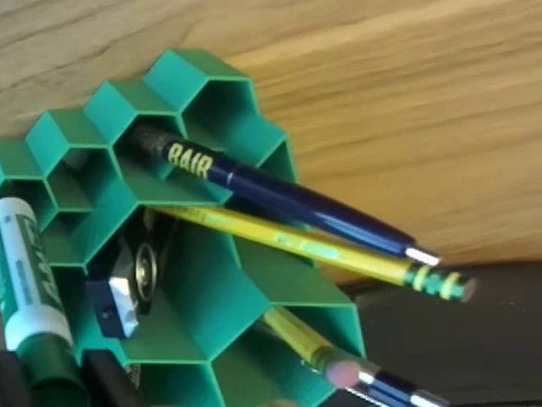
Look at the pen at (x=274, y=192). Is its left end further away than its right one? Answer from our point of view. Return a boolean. True
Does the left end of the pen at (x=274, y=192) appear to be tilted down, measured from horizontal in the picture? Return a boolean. False
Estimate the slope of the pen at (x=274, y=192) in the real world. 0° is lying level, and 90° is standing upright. 47°.
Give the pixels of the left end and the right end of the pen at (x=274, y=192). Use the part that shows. (x=132, y=131) and (x=438, y=262)
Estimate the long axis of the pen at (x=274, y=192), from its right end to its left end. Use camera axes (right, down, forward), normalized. (-0.86, -0.44, 0.24)
